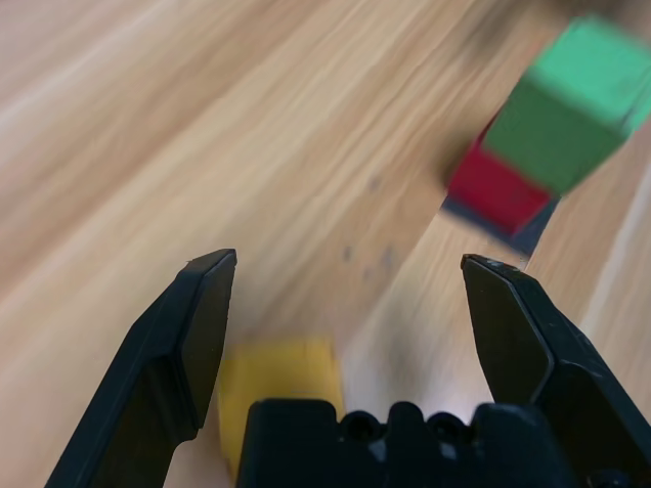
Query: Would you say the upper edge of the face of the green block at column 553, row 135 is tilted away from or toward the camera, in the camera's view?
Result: toward
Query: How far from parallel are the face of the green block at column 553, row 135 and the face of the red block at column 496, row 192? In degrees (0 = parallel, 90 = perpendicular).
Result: 2°
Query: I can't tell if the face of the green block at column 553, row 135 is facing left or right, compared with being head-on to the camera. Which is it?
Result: left
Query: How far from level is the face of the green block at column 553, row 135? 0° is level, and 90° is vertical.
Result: 87°
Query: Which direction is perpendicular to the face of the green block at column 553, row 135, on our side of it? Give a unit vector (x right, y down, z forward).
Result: [-0.62, 0.67, -0.41]
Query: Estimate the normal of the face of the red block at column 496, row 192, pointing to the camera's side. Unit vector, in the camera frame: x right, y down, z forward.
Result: [-0.61, 0.69, -0.40]
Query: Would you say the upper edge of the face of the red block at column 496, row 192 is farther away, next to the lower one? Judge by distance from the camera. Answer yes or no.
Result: no
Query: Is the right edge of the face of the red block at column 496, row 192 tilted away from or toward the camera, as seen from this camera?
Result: toward
